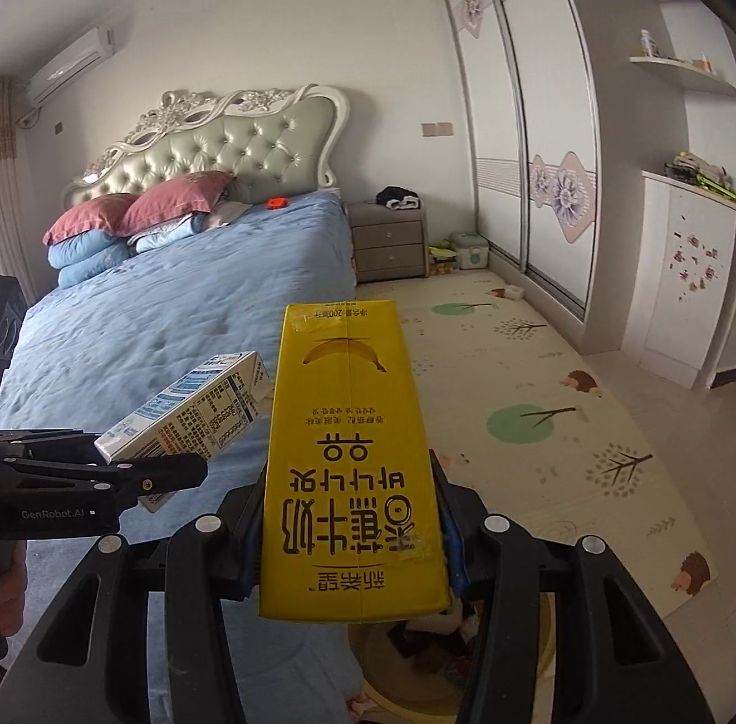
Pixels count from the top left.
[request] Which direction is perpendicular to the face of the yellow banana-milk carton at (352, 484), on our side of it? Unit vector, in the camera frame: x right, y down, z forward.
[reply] x=0.02, y=-0.67, z=-0.74
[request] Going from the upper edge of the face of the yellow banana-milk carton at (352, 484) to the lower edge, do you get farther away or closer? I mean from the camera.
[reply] Closer
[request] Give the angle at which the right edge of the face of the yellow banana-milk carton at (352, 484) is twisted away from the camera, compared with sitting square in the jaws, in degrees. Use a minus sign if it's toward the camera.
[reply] -1
